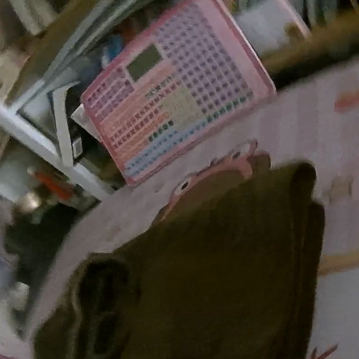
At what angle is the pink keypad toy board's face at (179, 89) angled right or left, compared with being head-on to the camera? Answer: left by 32 degrees
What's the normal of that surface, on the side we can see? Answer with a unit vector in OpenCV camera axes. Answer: (-0.52, 0.28, -0.81)
